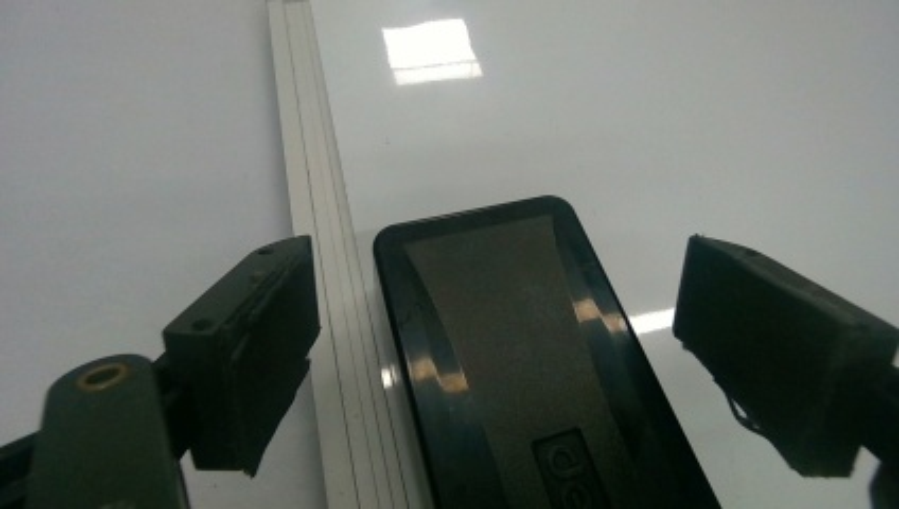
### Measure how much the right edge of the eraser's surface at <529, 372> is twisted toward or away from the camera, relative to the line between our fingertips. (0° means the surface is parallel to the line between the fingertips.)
Away by 3°

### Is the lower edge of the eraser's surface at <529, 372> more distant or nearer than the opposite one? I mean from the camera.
Nearer

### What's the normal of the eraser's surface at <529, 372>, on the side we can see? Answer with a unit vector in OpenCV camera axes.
x=0.06, y=-0.50, z=-0.87

